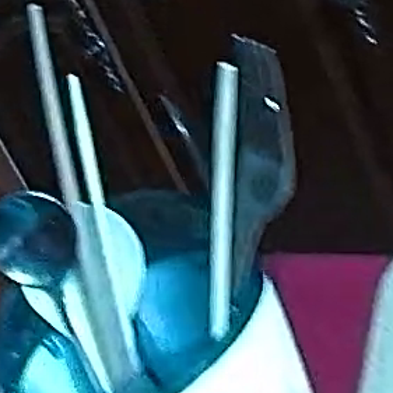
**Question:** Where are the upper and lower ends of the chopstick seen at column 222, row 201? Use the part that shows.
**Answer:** column 228, row 60 and column 220, row 343

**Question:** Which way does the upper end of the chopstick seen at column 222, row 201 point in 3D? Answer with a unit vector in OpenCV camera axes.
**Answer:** (0.01, -0.90, -0.43)

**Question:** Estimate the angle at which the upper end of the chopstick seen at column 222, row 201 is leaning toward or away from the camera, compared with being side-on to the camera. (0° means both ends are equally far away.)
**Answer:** Toward by 26 degrees

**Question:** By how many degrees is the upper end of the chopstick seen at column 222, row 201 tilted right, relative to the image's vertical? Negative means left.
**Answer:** 2

